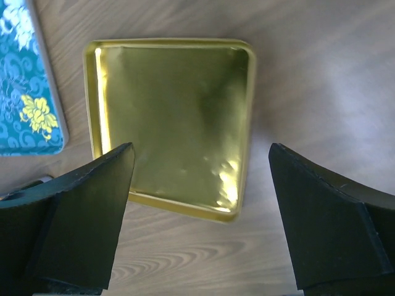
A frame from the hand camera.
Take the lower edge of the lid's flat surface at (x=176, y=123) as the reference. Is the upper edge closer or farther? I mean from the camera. closer
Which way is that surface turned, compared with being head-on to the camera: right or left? left
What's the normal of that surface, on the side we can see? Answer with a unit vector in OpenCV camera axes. x=-0.33, y=0.26, z=-0.91
